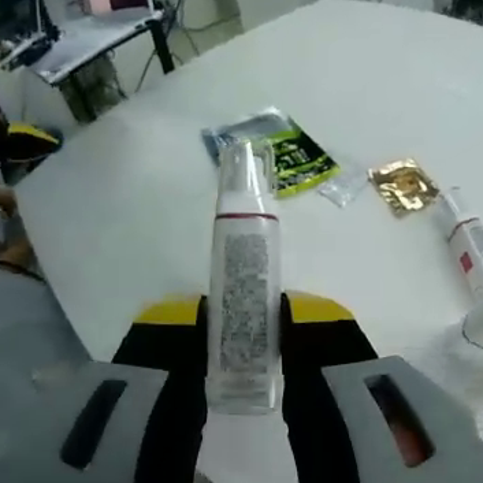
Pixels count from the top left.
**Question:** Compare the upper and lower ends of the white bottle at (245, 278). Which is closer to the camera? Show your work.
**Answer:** Ends: lower (241, 412); upper (248, 141)
Axis, upper to lower (right, down, forward): x=-0.03, y=0.95, z=-0.30
Result: the lower end

